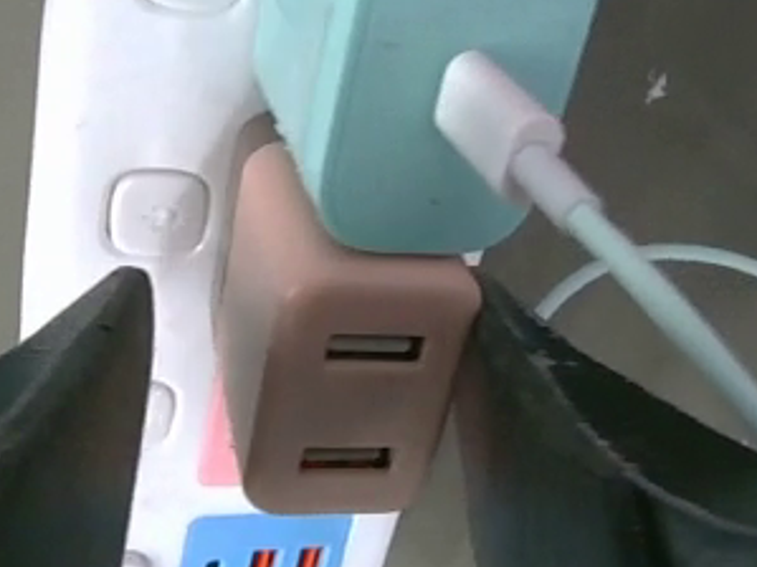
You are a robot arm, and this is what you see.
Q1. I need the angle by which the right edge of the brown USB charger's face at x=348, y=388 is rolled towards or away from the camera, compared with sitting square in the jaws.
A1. Away by 8 degrees.

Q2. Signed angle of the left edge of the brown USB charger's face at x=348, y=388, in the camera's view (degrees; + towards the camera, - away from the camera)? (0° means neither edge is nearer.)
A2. 13

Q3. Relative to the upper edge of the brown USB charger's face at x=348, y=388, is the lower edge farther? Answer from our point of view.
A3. Yes.

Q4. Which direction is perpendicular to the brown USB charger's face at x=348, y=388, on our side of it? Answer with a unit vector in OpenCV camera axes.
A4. x=0.20, y=0.53, z=-0.82

